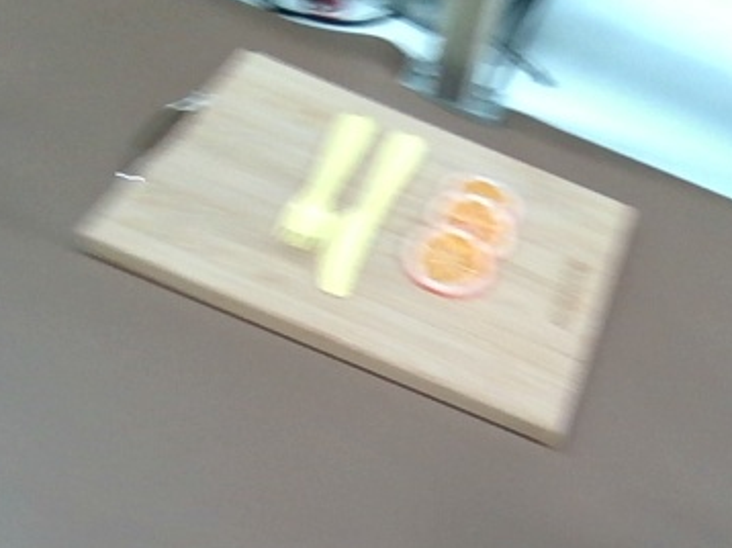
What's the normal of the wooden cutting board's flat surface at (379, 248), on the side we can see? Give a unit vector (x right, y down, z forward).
[0.13, -0.68, -0.72]
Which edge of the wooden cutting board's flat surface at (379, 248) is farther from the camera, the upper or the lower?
Upper.
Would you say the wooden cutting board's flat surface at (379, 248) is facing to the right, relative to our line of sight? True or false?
True.
